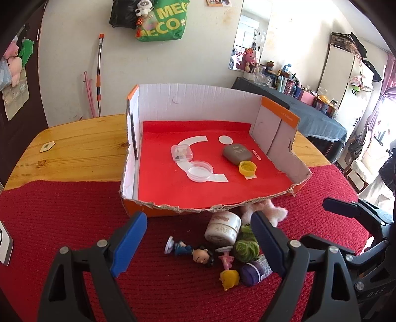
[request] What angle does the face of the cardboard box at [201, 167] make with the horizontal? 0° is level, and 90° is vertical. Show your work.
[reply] Normal (right, down, forward): (0.12, -0.76, -0.64)
Up: (0.13, -0.74, -0.66)
Result: 2 degrees
